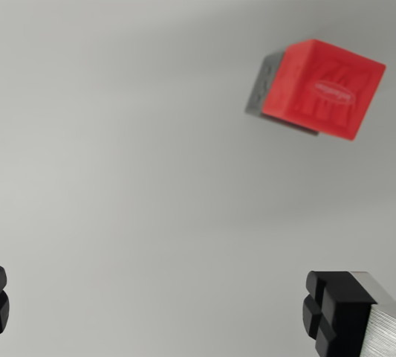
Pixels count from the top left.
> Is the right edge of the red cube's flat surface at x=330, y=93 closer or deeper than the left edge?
Deeper
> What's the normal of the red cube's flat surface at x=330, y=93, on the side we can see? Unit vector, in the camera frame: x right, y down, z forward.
(0.11, 0.20, -0.97)
